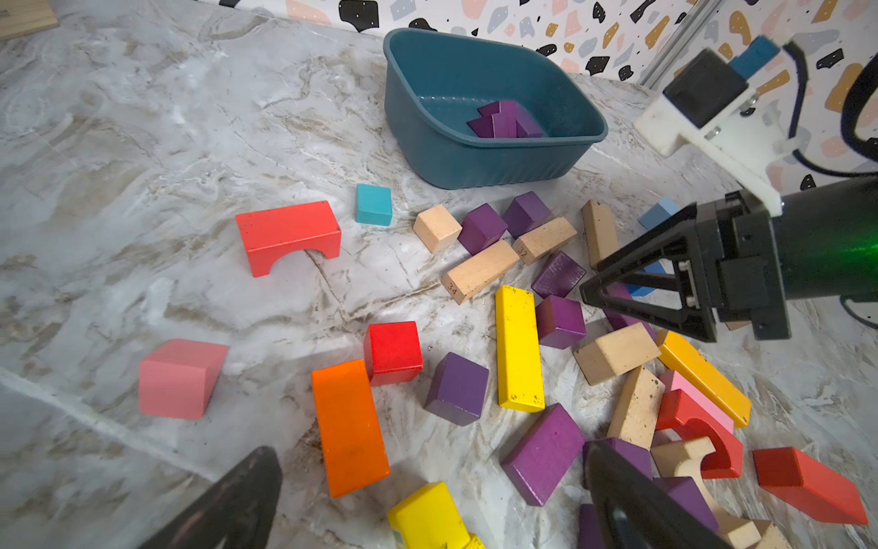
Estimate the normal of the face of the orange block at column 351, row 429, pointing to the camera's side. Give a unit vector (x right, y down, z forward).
(0.27, -0.55, -0.79)
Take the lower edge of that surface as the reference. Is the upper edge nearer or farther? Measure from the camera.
farther
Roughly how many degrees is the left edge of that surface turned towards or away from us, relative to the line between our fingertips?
towards by 15°
